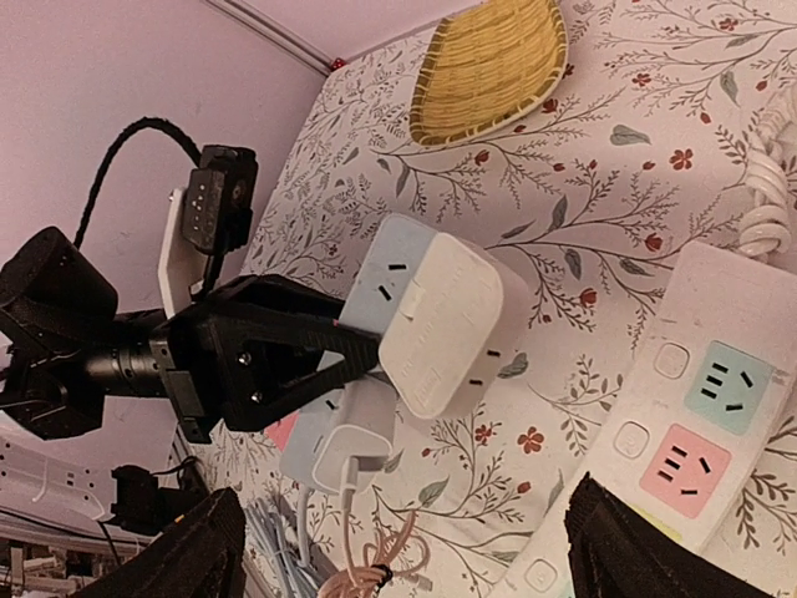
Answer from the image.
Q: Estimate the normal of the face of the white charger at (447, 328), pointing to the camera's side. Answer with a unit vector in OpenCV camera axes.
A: [-0.79, -0.20, -0.58]
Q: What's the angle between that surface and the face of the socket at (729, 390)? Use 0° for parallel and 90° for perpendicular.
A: 8 degrees
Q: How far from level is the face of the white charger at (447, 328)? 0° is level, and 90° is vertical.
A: 9 degrees
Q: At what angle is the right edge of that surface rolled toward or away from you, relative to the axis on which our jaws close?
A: Toward me by 51 degrees
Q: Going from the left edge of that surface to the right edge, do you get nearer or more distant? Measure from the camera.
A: Nearer
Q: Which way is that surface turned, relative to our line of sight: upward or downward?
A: Upward
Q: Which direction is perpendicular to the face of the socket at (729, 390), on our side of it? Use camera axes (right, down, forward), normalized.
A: [-0.71, -0.30, -0.64]
